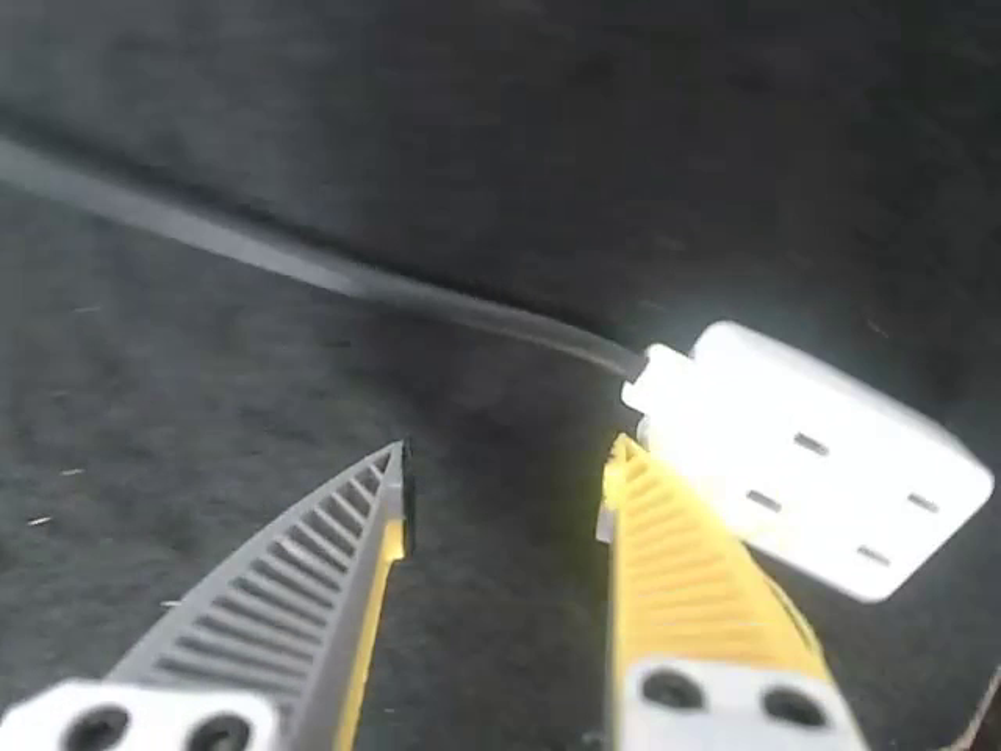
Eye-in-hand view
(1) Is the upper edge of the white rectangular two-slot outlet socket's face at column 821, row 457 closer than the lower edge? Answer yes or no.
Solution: yes
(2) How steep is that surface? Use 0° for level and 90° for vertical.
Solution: 3°
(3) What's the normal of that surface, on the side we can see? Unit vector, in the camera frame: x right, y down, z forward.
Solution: [-0.01, 0.41, -0.91]
